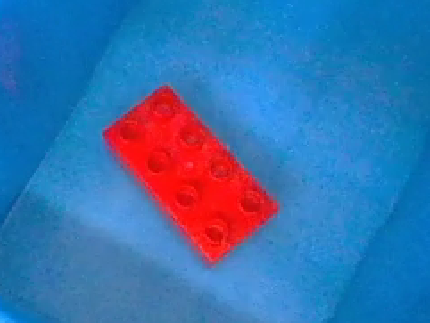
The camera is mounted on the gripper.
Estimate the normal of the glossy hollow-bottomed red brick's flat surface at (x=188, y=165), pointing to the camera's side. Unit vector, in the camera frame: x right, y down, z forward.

[0.10, -0.26, -0.96]

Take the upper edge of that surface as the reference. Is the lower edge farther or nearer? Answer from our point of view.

Nearer

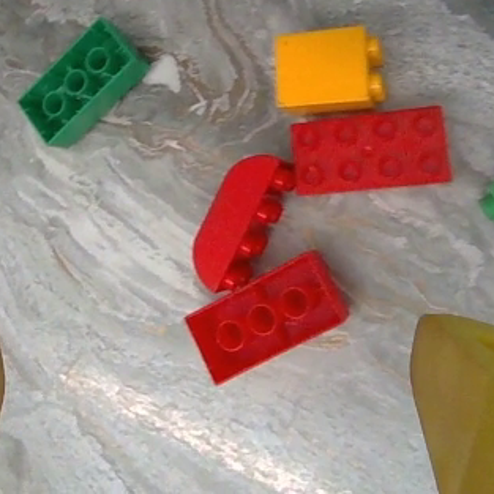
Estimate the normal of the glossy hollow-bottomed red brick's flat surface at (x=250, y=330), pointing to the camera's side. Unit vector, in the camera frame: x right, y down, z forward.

[-0.24, 0.03, -0.97]

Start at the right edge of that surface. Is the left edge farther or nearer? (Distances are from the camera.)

Farther

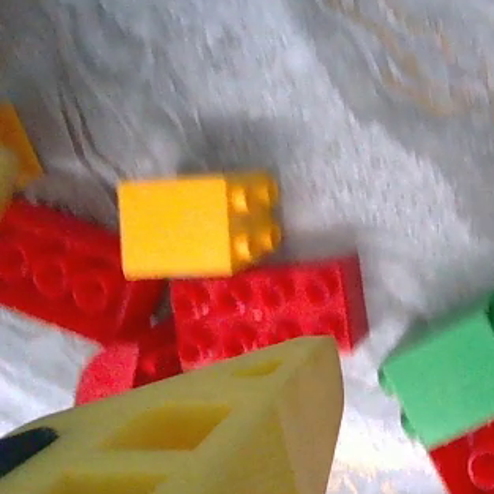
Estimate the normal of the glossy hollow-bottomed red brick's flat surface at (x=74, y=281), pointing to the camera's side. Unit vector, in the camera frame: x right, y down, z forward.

[-0.49, 0.17, -0.86]

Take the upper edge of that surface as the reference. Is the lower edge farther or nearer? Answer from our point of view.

Farther

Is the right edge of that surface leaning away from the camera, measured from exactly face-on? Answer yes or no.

No

